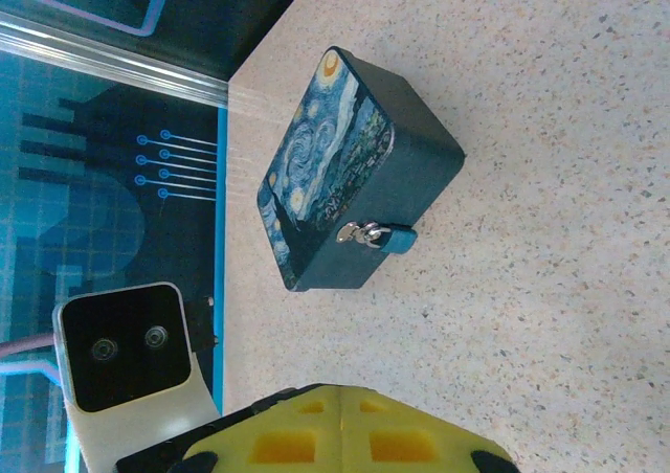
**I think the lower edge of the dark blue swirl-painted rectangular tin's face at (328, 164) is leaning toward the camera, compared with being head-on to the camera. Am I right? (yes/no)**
Yes

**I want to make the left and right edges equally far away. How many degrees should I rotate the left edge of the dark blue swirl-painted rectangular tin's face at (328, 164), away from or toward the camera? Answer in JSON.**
{"turn": "toward", "degrees": 57}

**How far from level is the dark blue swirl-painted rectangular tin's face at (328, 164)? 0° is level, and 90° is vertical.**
1 degree

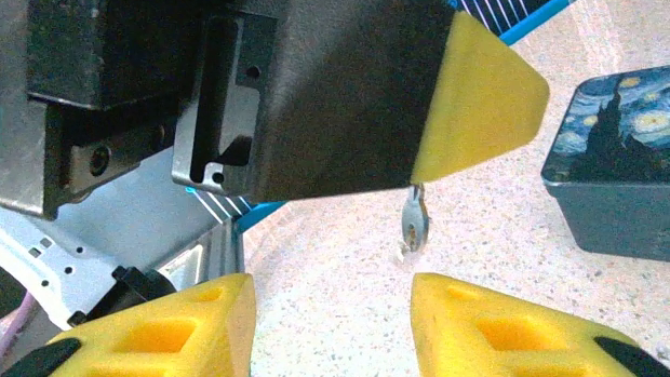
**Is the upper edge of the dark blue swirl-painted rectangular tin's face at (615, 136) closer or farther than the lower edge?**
Farther

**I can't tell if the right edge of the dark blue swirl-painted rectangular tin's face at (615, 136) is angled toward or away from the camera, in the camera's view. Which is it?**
Toward

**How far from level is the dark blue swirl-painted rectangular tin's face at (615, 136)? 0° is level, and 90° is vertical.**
1 degree

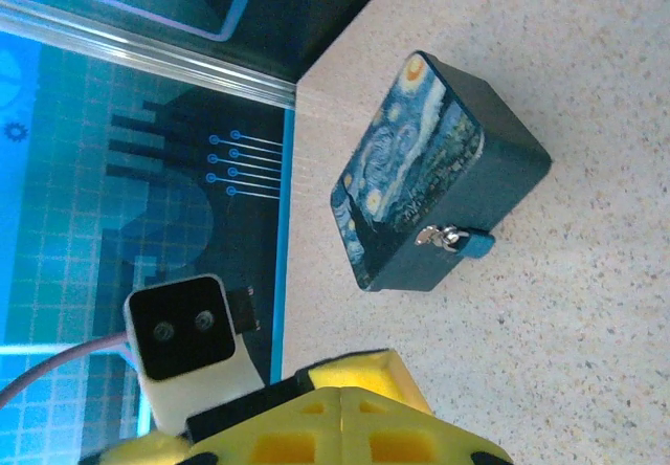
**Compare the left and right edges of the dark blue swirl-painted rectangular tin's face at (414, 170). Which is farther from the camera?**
Left

